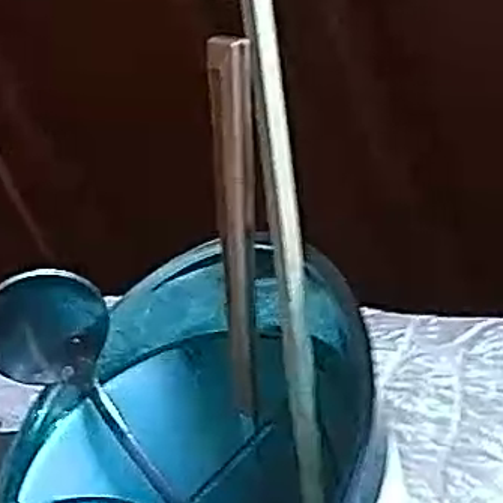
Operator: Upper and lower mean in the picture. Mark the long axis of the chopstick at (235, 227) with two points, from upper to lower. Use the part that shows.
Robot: (229, 37) and (245, 418)
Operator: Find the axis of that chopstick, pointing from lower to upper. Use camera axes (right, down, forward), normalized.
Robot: (-0.03, -0.91, -0.41)
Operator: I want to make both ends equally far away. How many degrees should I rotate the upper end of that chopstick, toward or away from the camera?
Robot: Turn it 24° away from the camera.
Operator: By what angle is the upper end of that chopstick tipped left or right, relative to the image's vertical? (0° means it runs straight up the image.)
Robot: 2° left.
